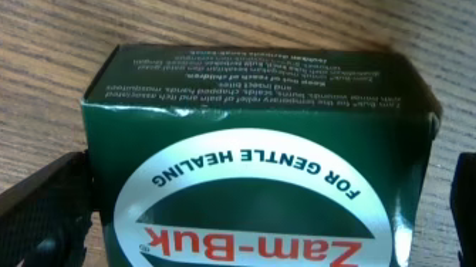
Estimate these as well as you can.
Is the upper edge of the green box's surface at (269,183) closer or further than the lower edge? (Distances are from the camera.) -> Closer.
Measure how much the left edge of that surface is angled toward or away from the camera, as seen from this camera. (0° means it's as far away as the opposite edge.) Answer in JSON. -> {"direction": "away", "degrees": 3}
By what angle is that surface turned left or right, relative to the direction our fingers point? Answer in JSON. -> {"direction": "left", "degrees": 2}
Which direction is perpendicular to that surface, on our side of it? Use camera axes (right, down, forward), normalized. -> x=-0.10, y=0.55, z=-0.83
